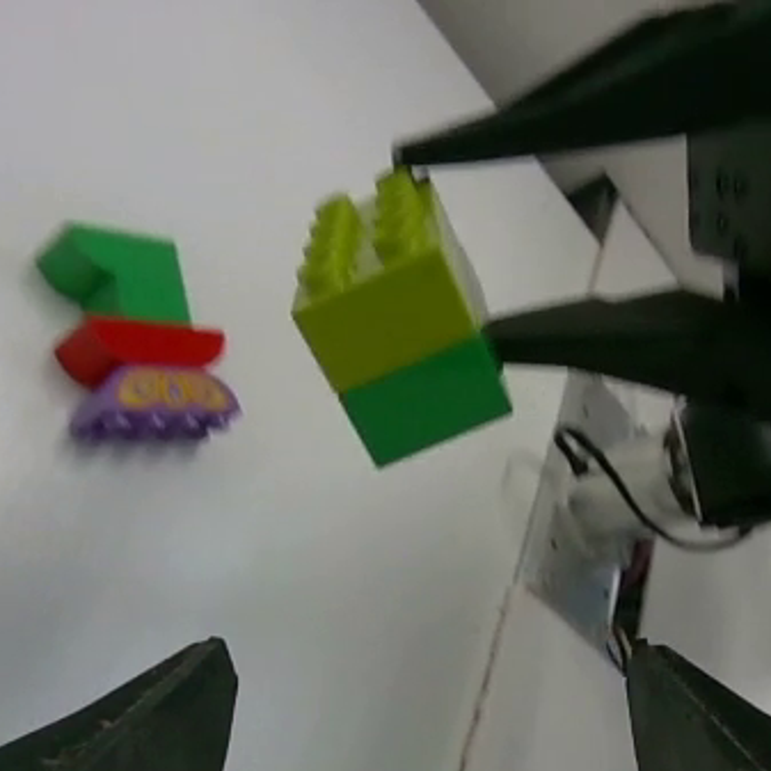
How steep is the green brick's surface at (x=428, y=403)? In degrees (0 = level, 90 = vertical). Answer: 64°
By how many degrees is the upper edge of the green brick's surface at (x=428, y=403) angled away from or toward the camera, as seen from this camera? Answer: Toward by 27°
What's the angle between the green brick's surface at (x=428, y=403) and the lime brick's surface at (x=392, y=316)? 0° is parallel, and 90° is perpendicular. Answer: 0°
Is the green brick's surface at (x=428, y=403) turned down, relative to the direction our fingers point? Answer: Nope
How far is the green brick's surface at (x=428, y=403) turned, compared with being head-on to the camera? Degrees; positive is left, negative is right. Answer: -2
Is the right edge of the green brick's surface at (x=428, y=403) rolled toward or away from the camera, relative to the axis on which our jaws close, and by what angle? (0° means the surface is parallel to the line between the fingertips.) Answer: Away by 4°
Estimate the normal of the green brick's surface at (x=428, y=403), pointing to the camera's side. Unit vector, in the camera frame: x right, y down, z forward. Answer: [0.00, 0.43, -0.90]
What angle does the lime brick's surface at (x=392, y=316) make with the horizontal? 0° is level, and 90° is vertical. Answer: 64°
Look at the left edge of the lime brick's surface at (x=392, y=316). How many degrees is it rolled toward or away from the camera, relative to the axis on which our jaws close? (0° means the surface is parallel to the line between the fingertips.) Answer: Toward by 3°
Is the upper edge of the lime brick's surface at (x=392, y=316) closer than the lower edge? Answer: Yep
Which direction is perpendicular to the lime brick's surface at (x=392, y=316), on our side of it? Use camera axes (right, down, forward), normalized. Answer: [-0.01, 0.42, -0.91]
